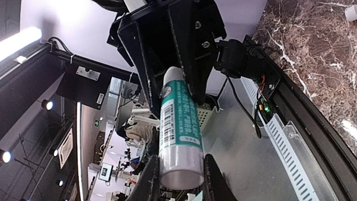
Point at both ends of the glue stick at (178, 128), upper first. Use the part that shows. (173, 67) and (184, 189)
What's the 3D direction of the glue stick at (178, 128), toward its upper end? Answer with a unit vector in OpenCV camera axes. (-0.06, -0.71, 0.70)
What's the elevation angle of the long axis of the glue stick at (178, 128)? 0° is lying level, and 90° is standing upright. 7°
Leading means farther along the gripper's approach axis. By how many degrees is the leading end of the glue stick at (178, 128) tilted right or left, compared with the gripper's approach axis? 4° left
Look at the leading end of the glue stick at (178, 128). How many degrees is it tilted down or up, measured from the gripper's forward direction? 9° up
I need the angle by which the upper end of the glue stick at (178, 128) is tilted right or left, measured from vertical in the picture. 5° left
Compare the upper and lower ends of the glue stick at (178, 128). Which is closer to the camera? The lower end
